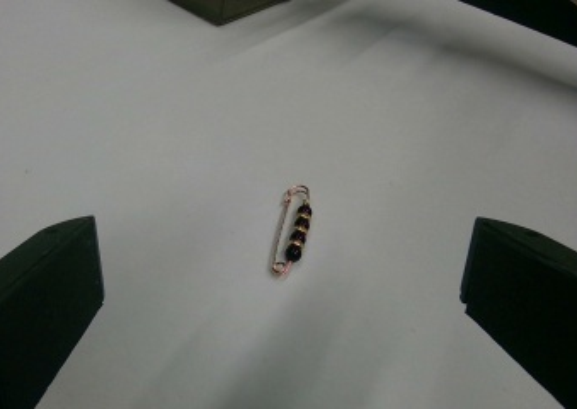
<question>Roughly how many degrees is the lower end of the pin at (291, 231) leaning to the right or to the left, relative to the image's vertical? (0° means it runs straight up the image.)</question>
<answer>to the left by 13°</answer>
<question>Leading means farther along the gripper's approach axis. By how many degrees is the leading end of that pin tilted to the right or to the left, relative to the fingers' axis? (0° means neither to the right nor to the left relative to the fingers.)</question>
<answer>to the right by 16°</answer>
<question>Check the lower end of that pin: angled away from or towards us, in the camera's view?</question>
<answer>towards us</answer>
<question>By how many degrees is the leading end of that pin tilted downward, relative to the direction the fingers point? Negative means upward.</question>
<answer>-30</answer>
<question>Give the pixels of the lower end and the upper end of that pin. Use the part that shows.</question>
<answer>(281, 277) and (302, 185)</answer>
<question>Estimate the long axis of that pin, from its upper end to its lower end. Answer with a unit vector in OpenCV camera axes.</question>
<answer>x=-0.18, y=0.71, z=-0.68</answer>
